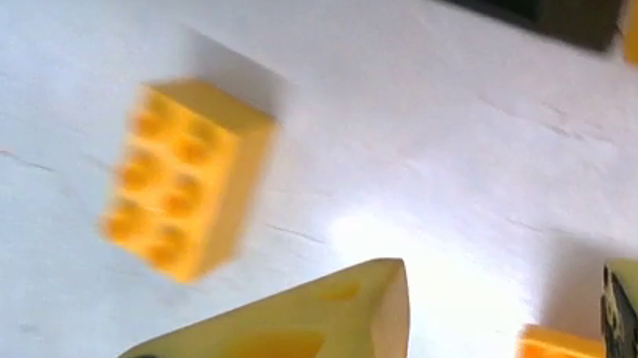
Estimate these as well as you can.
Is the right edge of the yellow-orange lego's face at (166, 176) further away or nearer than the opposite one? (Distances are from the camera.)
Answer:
Nearer.
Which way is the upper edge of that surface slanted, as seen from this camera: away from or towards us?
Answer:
Towards.
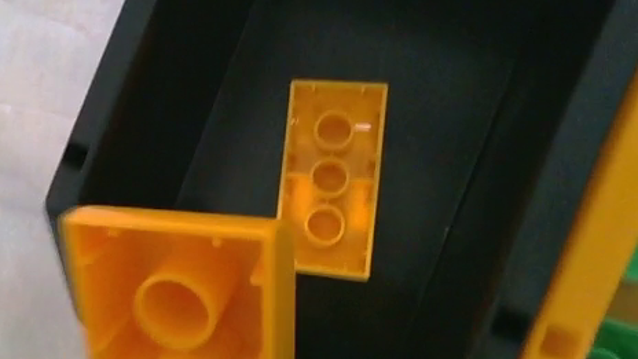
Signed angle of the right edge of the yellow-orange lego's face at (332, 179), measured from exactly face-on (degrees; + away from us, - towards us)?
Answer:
-2
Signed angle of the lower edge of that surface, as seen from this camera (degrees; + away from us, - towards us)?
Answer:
-8
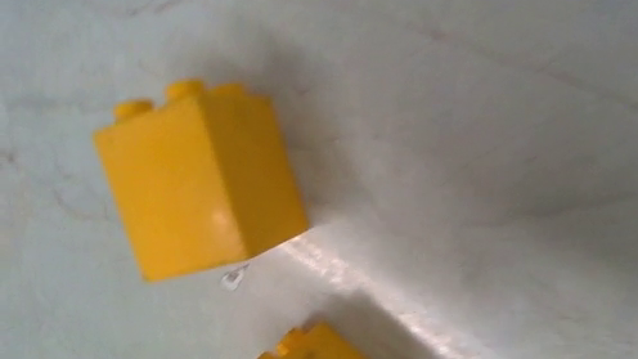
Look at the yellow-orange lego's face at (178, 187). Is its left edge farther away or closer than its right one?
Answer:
Farther away.
